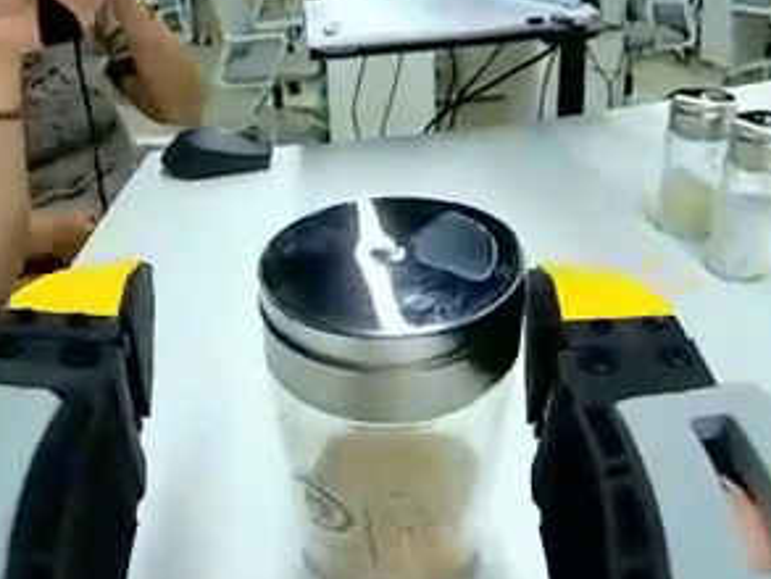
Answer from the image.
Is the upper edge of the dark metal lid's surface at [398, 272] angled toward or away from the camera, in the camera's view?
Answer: away from the camera
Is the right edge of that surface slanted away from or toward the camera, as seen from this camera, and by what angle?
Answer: toward the camera by 2°
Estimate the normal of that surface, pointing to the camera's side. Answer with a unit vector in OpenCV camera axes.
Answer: x=-0.03, y=-0.79, z=-0.62
